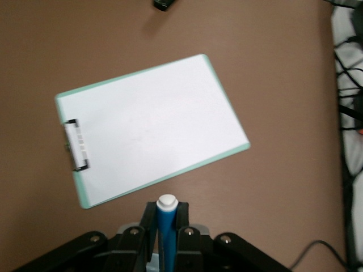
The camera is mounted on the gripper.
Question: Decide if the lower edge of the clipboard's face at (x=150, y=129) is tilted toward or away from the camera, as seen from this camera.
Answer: Toward the camera

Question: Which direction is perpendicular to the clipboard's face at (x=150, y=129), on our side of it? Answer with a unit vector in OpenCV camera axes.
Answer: (0.07, -0.33, -0.94)

